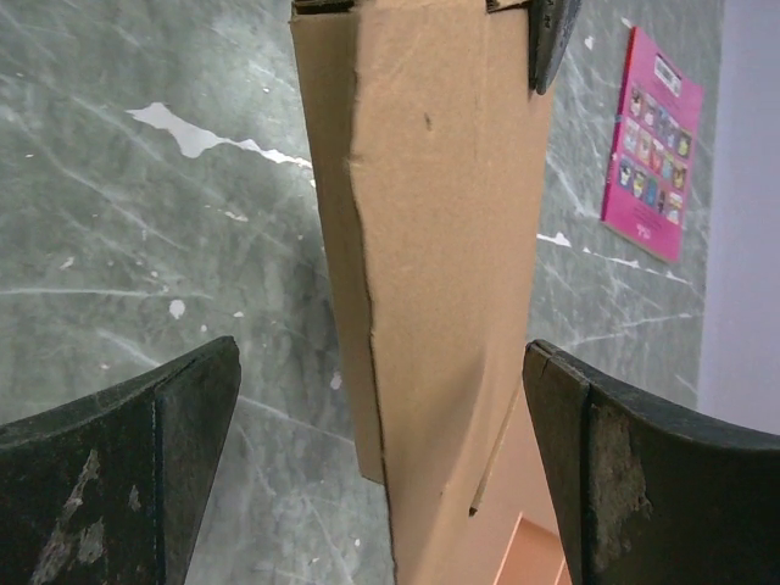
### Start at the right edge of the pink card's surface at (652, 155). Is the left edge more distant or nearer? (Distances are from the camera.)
Nearer.

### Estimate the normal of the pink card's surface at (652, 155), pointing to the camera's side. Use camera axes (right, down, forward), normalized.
(0.55, 0.02, -0.84)

